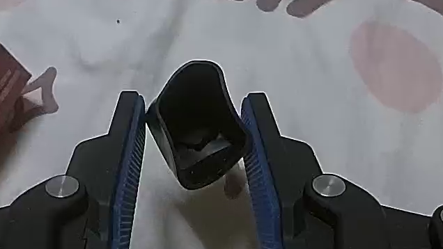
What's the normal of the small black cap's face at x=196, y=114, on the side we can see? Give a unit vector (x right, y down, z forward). (-0.20, 0.11, -0.97)
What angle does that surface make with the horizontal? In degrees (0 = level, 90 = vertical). 35 degrees.
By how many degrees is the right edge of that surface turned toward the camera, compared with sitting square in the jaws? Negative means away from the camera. 16
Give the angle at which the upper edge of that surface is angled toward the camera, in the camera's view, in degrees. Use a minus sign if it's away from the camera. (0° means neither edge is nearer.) 5
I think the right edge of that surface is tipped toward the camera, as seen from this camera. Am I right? Yes.
